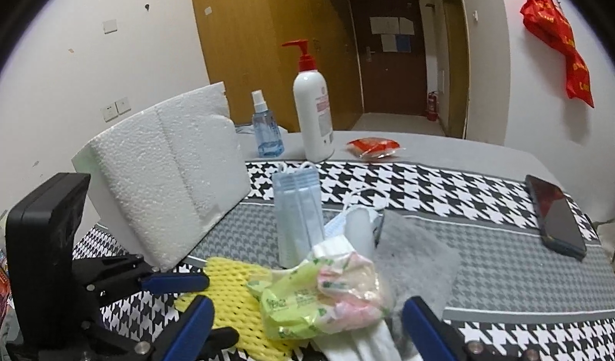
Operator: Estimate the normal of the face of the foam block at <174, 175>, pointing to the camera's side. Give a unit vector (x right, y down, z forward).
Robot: x=0.90, y=0.07, z=-0.44
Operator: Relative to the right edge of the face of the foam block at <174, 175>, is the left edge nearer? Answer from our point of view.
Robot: Yep
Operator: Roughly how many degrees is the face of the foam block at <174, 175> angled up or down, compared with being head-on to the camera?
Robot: 0°
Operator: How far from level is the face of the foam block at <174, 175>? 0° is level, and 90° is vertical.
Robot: 90°
